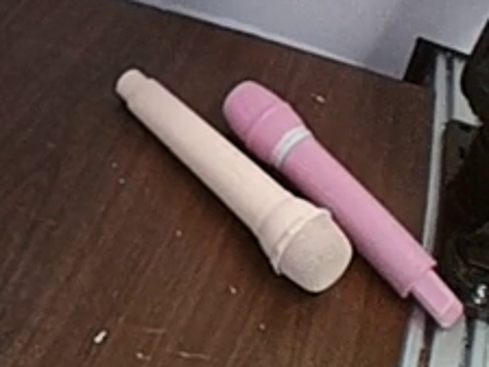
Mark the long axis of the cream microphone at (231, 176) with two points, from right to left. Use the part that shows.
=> (341, 276) and (119, 79)
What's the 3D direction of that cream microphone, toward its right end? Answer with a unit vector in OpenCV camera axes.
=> [0.65, 0.55, -0.53]
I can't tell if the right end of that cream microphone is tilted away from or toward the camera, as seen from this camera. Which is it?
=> Toward.
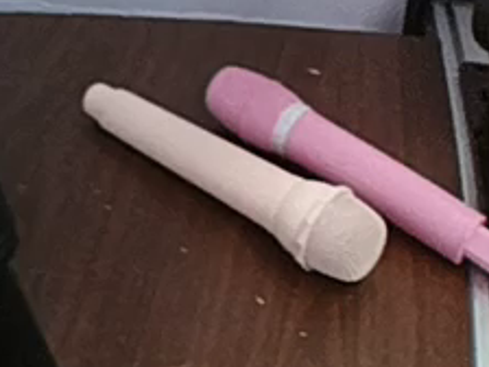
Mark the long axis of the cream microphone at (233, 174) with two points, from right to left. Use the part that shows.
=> (380, 256) and (84, 95)
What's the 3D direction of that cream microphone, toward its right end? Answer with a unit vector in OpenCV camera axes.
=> [0.73, 0.40, -0.55]
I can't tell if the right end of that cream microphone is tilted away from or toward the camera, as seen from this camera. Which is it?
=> Toward.
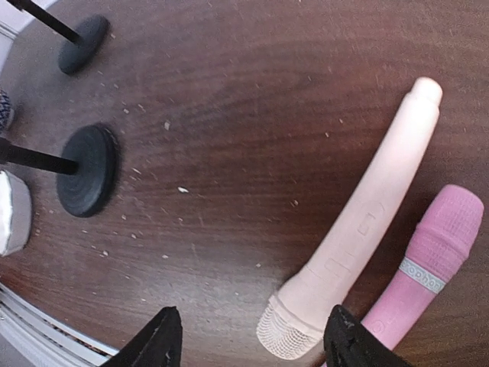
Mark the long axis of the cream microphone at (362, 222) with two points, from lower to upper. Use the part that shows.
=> (268, 350) and (432, 79)
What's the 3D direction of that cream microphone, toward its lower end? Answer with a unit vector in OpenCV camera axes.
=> [-0.58, 0.81, -0.06]
